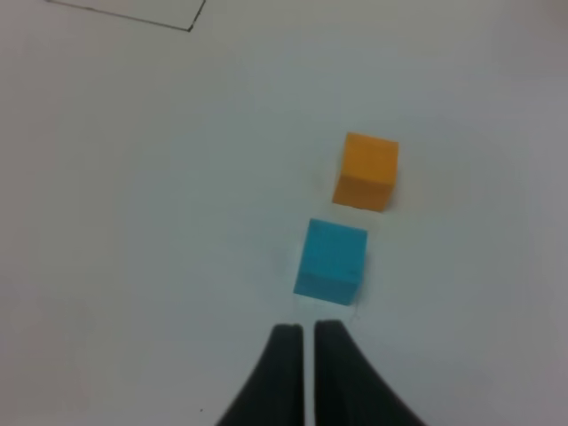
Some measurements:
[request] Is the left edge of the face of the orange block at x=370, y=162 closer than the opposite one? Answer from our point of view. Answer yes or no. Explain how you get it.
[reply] Normal (right, down, forward): x=0.16, y=-0.49, z=-0.86
Result: Yes.
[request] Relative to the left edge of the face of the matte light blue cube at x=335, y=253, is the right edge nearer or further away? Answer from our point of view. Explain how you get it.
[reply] Normal (right, down, forward): x=0.11, y=-0.45, z=-0.89
Result: Further away.
